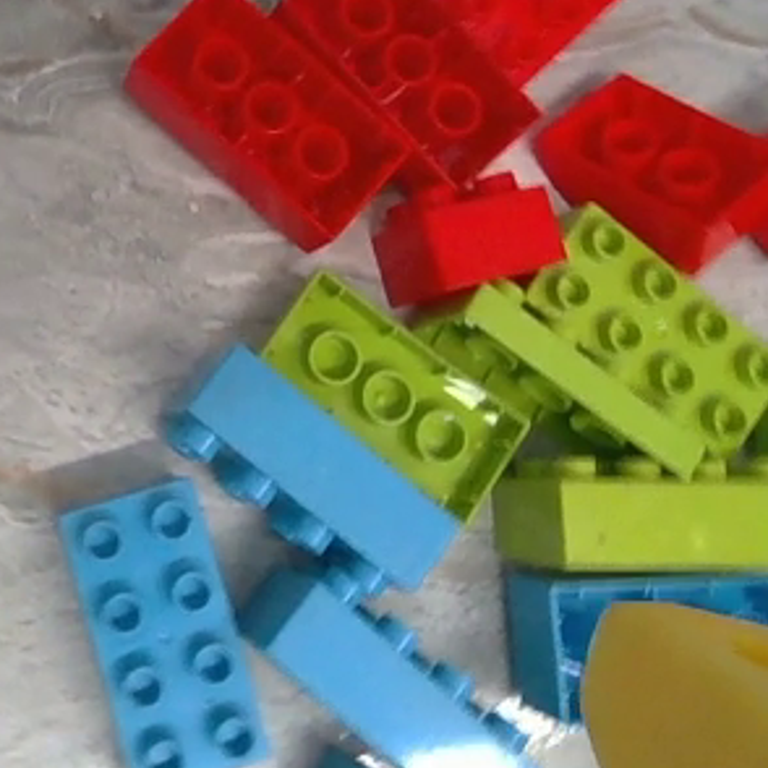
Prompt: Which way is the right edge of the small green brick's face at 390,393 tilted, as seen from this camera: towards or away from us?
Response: Away

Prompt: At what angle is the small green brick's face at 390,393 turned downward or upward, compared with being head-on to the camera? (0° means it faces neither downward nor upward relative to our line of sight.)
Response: 3° up

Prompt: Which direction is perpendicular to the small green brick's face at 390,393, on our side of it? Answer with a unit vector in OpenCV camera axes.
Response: (0.39, -0.06, -0.92)

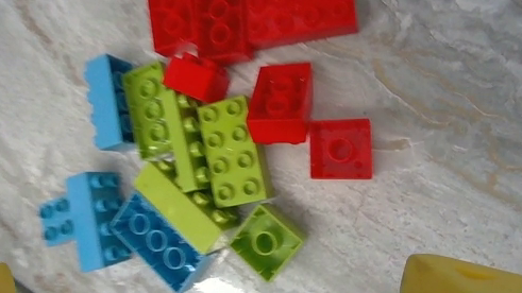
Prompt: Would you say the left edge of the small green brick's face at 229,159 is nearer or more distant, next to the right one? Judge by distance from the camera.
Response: More distant

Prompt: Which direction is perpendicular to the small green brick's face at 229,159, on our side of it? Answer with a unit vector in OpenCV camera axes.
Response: (-0.27, -0.07, -0.96)

